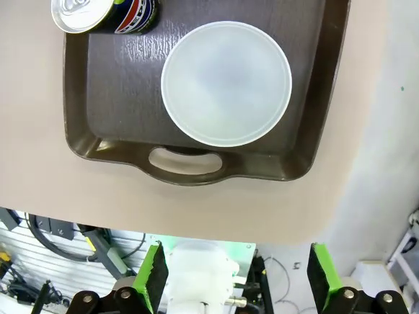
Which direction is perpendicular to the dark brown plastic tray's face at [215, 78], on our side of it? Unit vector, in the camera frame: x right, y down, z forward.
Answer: x=-0.04, y=0.42, z=-0.91
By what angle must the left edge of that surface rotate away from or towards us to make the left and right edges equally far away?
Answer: turn it 1° towards us
